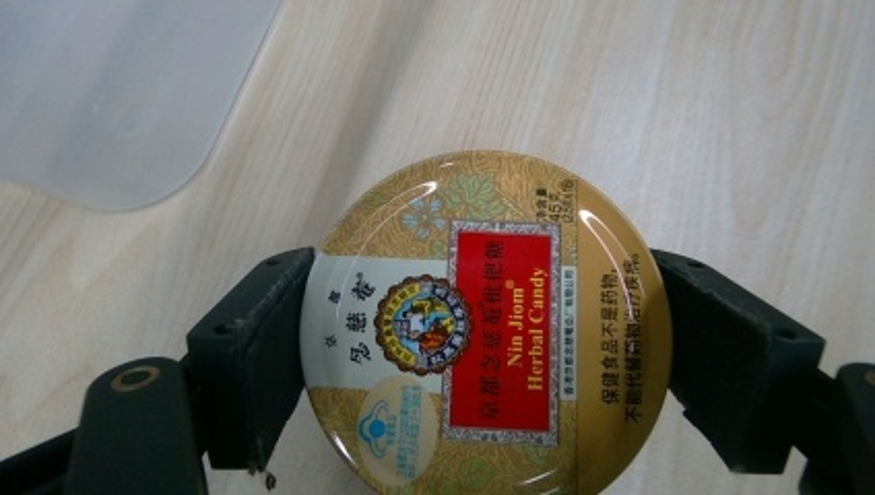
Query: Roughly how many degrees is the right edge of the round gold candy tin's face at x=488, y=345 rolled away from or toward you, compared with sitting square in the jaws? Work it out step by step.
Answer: Normal (right, down, forward): [-0.04, -0.09, -0.99]
Line between the fingertips: [1.00, 0.01, 0.00]
Result: 2 deg toward me.
